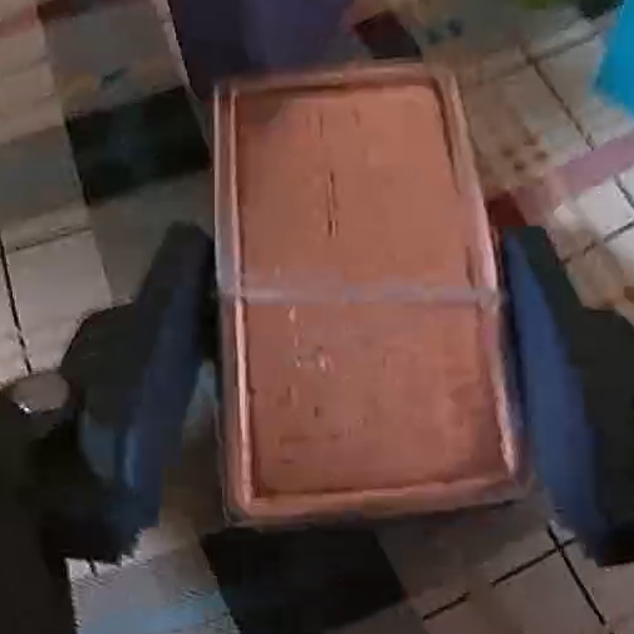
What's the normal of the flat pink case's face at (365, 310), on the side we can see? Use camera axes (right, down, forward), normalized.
x=-0.06, y=-0.32, z=-0.95

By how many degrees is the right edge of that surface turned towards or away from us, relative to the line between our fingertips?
towards by 1 degree

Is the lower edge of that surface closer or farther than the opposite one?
closer

